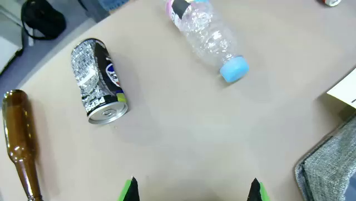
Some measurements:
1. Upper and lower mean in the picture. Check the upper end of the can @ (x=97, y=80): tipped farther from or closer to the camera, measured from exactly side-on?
farther from the camera
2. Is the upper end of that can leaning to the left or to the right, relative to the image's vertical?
to the left
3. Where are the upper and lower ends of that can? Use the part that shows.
(x=85, y=39) and (x=112, y=121)
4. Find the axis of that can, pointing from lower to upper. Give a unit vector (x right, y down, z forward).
[-0.42, -0.86, 0.30]
